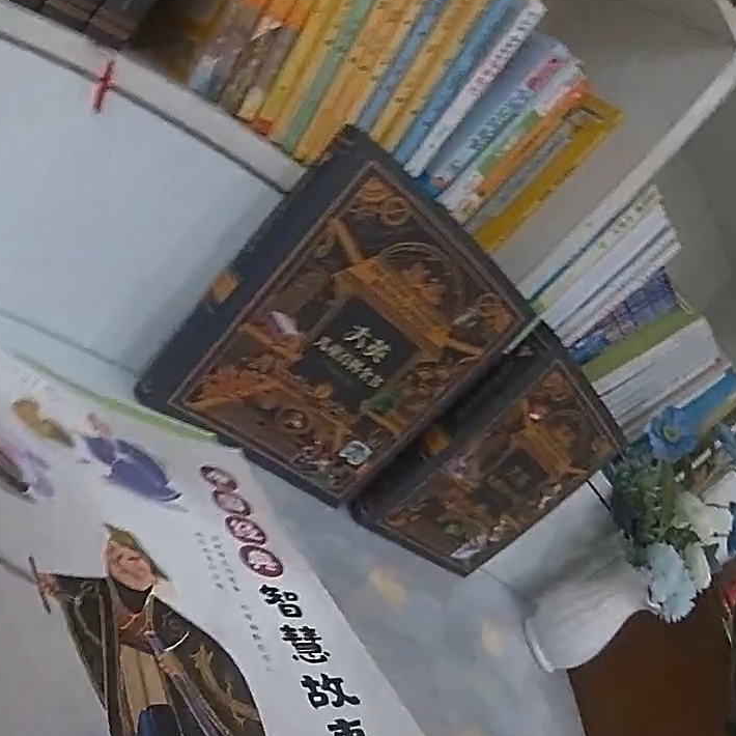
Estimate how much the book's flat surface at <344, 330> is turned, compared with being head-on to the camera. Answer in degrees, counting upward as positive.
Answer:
-31
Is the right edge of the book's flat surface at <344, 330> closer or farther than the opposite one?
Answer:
Farther
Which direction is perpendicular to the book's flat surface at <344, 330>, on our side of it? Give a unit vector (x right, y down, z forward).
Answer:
(0.35, 0.54, -0.77)
